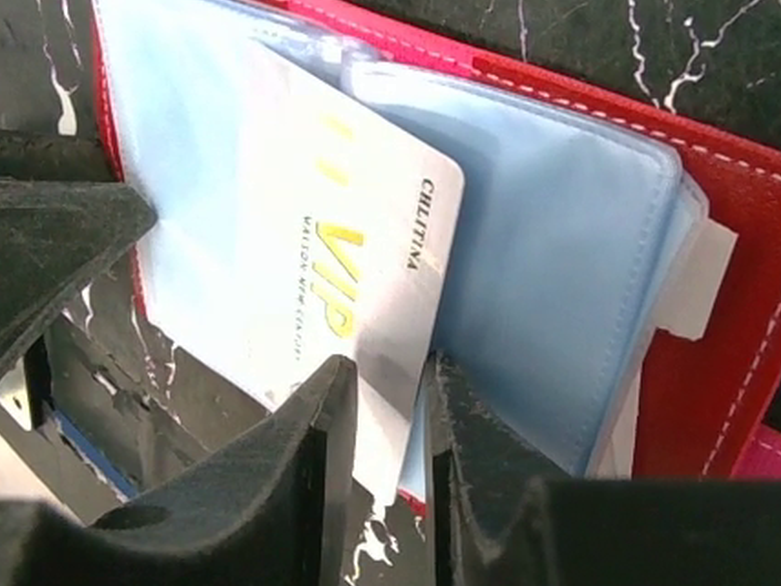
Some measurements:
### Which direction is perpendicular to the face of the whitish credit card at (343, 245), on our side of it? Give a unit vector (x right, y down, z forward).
[-0.65, 0.40, -0.64]

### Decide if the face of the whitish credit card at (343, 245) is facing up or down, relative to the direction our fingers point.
Up.

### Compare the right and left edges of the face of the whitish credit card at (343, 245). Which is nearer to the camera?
Right.

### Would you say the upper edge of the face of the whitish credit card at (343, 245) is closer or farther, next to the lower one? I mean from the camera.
Closer.

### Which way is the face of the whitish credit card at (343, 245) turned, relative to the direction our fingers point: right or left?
Left.

